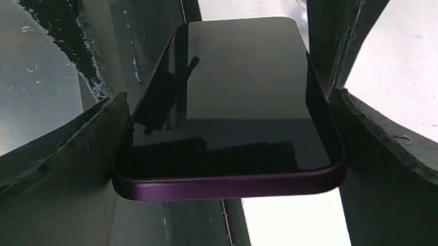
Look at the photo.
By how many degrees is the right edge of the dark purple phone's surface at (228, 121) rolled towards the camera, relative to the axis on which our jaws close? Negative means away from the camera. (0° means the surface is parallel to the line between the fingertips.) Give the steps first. Normal (right, down, forward): (-0.06, -0.82, -0.57)
Line between the fingertips: (1.00, 0.00, -0.04)
Result: 2
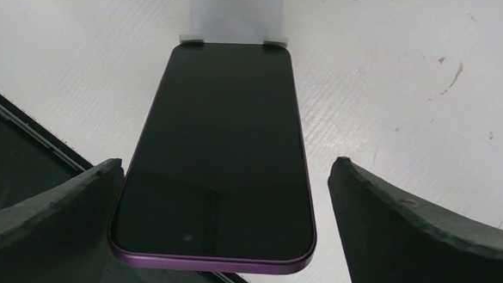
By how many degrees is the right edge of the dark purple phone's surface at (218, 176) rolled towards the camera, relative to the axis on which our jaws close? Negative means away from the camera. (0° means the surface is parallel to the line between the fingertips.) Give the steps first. Normal (right, down, forward): (0.05, -0.75, -0.65)
Line between the fingertips: (1.00, 0.00, 0.05)
Result: -1
